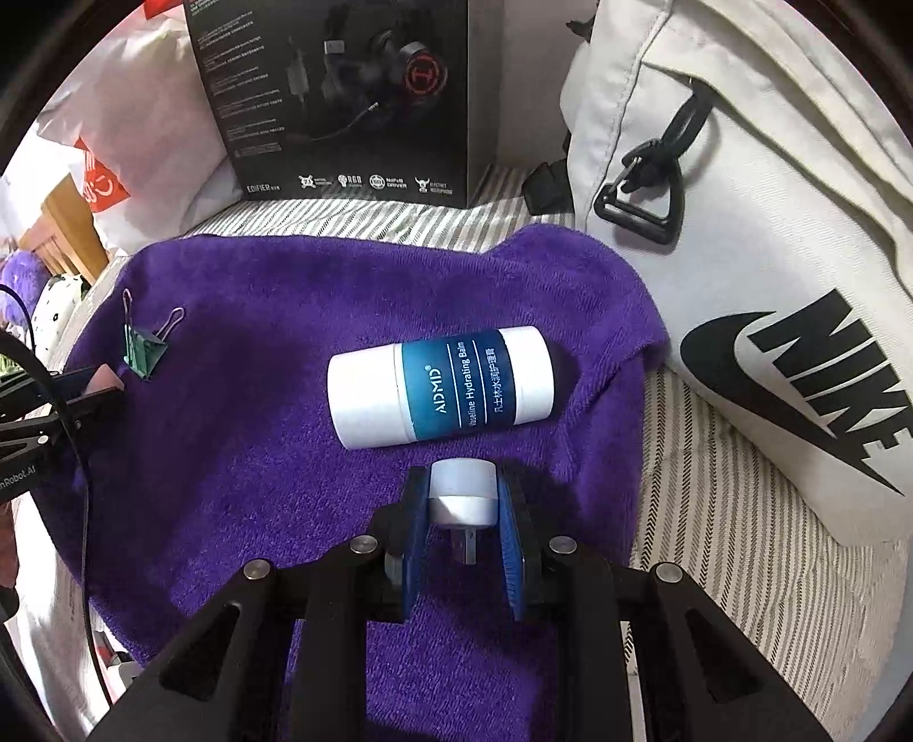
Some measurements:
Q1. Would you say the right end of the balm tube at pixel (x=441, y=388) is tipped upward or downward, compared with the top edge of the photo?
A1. up

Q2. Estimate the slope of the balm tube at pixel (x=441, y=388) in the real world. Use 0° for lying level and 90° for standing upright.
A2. 1°

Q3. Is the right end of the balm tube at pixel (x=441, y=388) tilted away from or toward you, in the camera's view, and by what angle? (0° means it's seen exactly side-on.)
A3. away by 2°

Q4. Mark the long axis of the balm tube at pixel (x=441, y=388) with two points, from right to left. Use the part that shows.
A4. (x=552, y=369) and (x=330, y=408)

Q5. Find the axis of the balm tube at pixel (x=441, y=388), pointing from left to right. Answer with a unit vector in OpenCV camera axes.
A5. [0.98, -0.17, 0.08]

